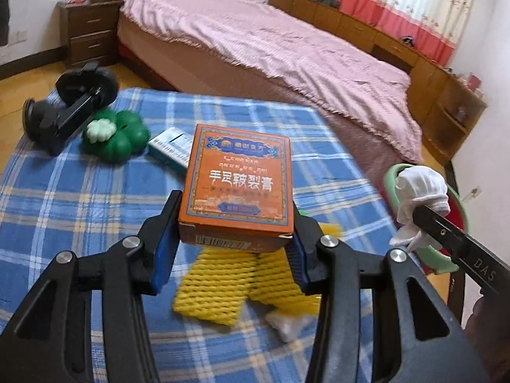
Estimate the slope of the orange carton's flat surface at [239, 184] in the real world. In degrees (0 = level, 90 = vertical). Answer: 22 degrees
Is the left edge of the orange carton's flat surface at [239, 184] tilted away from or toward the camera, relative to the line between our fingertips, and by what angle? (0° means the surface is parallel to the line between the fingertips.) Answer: toward by 5 degrees
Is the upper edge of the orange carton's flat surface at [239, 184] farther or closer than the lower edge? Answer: farther
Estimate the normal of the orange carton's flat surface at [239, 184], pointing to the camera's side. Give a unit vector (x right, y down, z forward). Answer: x=0.19, y=-0.31, z=-0.93
